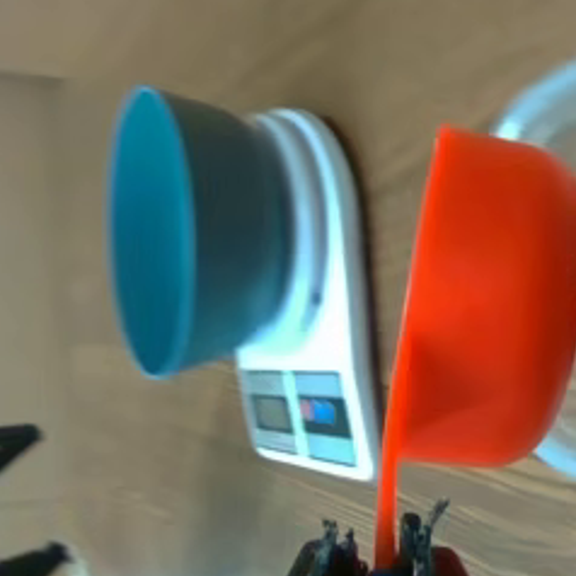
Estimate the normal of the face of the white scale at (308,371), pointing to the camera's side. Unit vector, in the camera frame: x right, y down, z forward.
x=-0.88, y=0.15, z=-0.44
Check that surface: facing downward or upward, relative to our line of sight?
down
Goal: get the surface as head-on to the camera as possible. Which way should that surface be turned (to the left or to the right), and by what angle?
turn it 63 deg right
